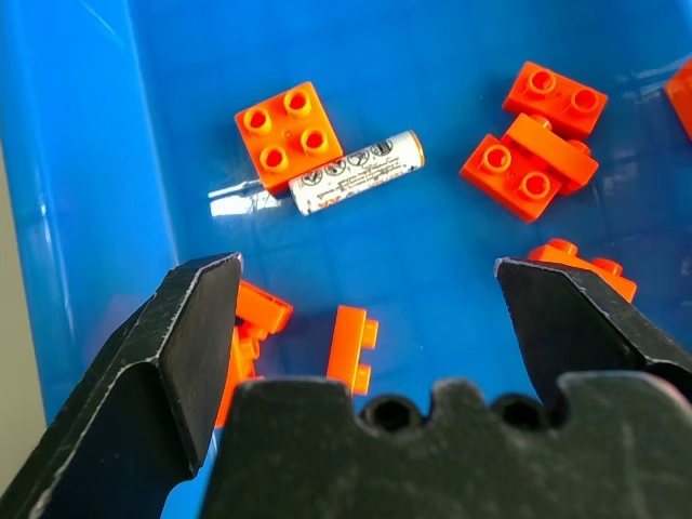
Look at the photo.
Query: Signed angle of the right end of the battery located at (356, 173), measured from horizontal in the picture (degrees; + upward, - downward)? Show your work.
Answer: Ends: right (421, 145); left (294, 199)
Result: 23
